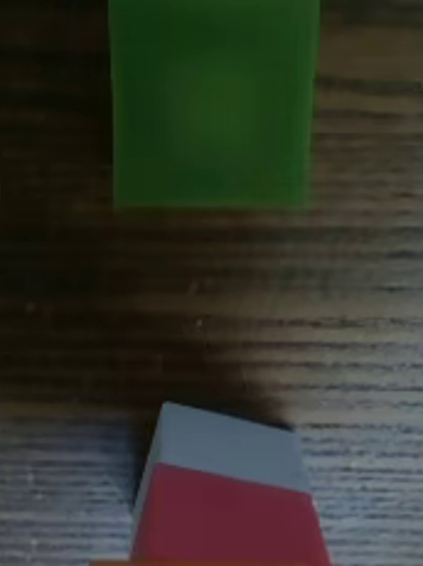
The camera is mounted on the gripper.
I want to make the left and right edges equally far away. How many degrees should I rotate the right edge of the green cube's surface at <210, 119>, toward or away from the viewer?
Turn it toward the viewer by 3 deg.
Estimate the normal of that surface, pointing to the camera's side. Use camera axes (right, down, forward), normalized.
x=0.05, y=0.21, z=-0.98
